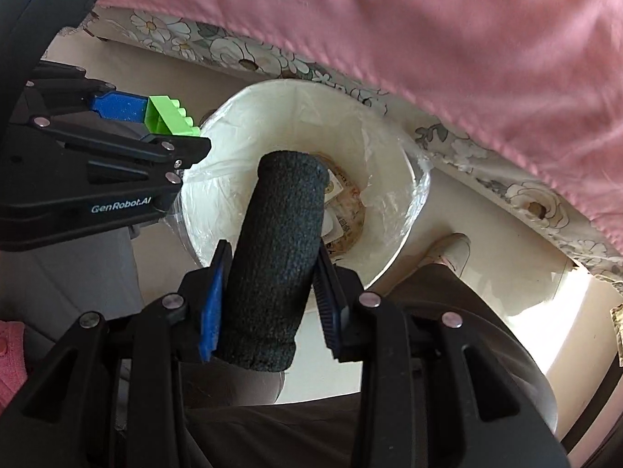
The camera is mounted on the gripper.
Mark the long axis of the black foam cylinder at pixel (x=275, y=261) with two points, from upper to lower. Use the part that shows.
(x=300, y=152) and (x=248, y=368)
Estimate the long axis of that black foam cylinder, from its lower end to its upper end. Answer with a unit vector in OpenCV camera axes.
x=0.18, y=-0.95, z=0.26
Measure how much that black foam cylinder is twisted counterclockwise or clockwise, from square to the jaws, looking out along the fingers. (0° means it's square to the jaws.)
CW by 17 degrees
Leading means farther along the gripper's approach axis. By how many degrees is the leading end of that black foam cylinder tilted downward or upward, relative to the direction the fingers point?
up by 51 degrees
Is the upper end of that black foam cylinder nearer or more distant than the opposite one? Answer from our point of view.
more distant
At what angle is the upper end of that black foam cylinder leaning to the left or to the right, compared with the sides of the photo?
right by 14 degrees
